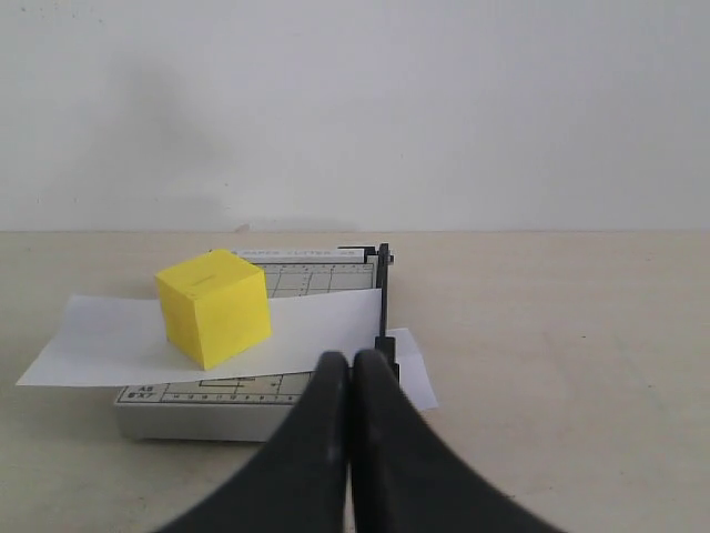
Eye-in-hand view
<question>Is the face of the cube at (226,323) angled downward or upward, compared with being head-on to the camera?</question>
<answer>down</answer>
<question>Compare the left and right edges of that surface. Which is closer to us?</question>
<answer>left</answer>
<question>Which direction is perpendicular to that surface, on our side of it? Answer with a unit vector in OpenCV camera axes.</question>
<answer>[0.69, 0.33, -0.64]</answer>
